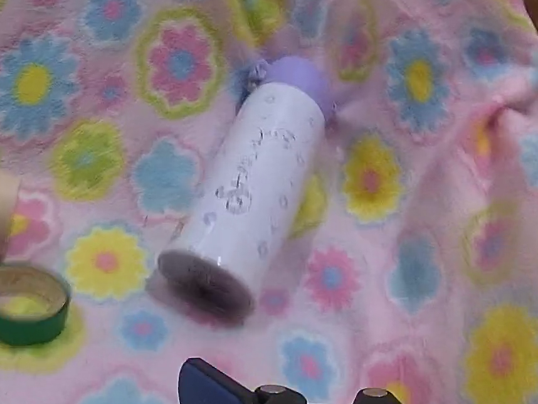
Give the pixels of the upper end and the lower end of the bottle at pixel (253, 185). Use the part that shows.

(301, 57) and (195, 310)

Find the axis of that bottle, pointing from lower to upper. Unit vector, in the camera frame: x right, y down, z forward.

(0.31, -0.74, 0.59)

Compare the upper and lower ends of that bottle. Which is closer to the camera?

The lower end

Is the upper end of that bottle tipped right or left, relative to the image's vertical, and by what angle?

23 degrees right

